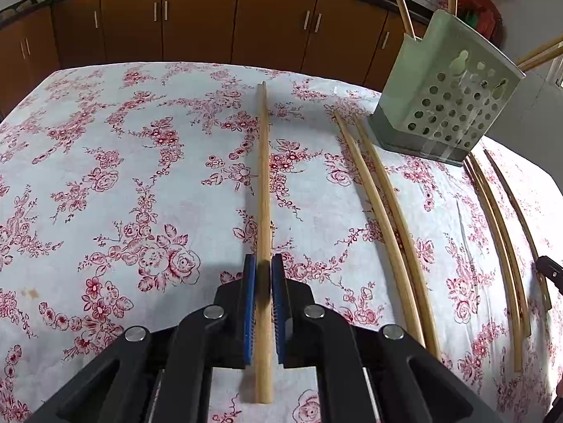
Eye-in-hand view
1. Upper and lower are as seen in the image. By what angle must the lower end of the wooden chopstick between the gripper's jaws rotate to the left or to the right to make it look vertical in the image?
0°
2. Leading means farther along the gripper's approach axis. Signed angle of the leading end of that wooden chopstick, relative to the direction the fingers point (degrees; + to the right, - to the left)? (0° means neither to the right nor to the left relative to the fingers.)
0
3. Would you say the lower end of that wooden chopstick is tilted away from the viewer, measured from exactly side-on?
Nope
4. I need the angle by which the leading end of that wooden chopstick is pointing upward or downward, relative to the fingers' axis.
Upward by 37°
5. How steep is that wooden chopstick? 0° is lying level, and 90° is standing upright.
0°
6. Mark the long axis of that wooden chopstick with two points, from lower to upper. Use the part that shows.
(263, 403) and (264, 81)
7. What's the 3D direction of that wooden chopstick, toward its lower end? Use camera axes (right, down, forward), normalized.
[0.04, 0.82, -0.58]
